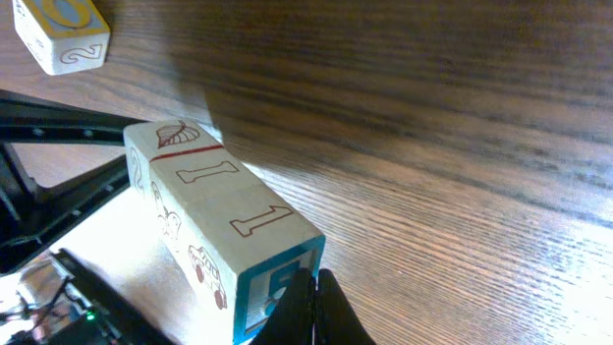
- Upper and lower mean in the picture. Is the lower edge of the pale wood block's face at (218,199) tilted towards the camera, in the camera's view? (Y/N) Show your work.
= Normal (right, down, forward): x=0.12, y=-0.83, z=-0.54
Result: Y
